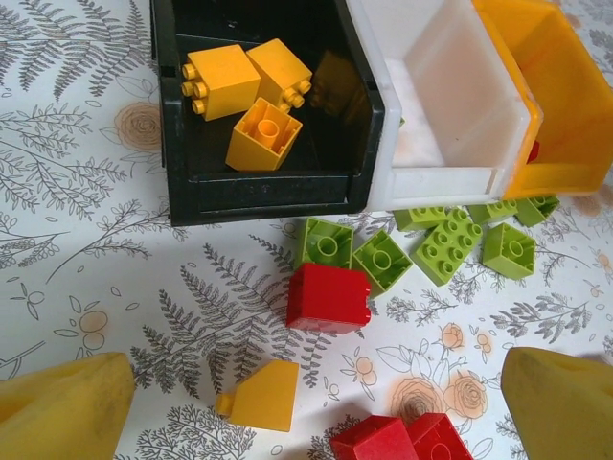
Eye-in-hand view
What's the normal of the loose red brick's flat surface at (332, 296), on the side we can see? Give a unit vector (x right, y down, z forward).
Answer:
(0.31, -0.38, -0.87)
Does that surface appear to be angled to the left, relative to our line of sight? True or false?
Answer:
false
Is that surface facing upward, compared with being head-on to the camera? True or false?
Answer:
true
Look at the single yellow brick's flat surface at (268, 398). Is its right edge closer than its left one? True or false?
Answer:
false
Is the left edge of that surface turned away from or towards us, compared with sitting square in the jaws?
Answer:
towards
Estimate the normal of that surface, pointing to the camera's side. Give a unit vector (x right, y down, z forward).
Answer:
(0.31, -0.37, -0.88)
